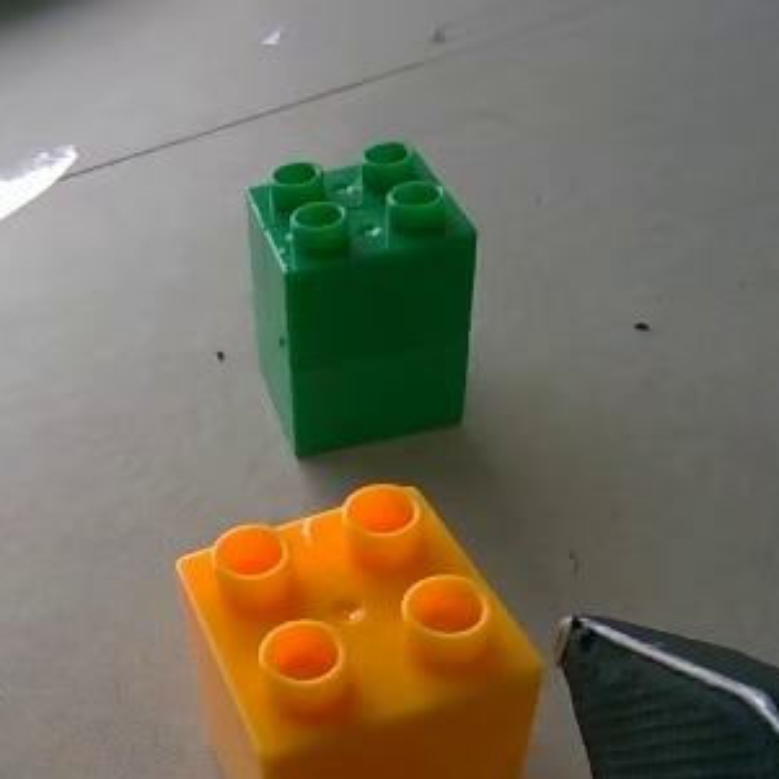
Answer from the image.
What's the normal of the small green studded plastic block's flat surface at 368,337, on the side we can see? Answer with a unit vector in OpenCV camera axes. (0.28, 0.43, -0.86)
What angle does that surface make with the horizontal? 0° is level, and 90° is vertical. 81 degrees
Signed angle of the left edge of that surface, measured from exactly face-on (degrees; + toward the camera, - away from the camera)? 17
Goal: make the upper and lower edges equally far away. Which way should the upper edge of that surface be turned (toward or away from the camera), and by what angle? turn it 24 degrees away from the camera
